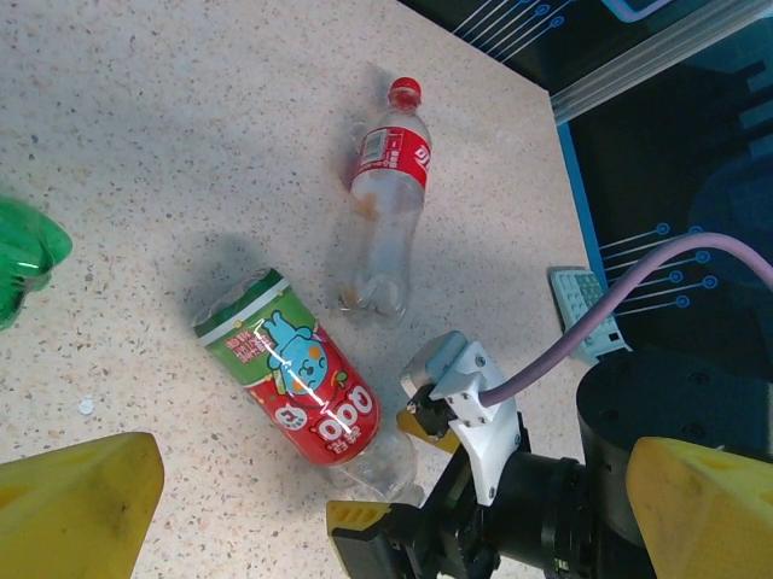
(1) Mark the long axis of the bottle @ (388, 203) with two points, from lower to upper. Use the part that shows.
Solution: (368, 318) and (410, 78)
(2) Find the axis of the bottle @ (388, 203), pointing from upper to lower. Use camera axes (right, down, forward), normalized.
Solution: [-0.15, 0.92, -0.37]
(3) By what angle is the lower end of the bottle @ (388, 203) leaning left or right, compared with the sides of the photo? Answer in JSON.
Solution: {"direction": "left", "degrees": 10}
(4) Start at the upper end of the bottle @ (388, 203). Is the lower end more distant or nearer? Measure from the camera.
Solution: Nearer
